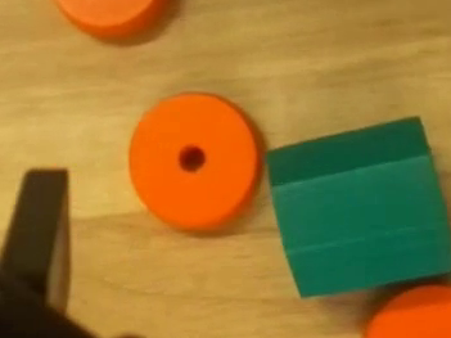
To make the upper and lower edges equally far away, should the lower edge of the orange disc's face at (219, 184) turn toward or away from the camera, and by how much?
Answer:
Turn it away from the camera by 5 degrees
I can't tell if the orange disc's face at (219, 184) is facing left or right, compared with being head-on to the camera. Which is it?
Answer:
Left
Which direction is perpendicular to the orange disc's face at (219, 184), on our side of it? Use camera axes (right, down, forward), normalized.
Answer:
[-0.15, -0.11, -0.98]
